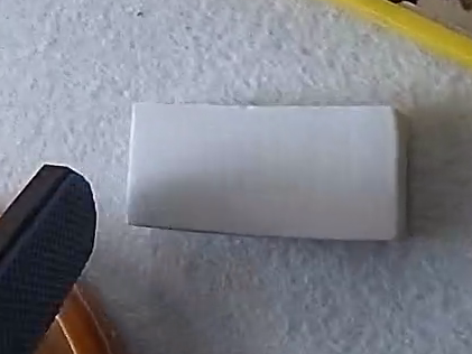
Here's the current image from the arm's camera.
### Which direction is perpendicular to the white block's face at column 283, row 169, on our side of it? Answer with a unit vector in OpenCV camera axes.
[-0.33, -0.09, -0.94]

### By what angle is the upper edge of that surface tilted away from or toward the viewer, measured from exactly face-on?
away by 6 degrees

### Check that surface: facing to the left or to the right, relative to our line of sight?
left

